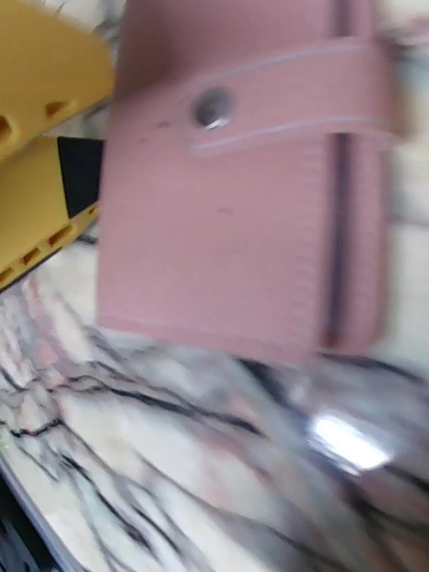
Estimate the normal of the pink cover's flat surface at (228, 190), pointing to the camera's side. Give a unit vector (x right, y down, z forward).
(-0.62, 0.02, -0.78)

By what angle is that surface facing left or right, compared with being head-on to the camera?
Left by 37°

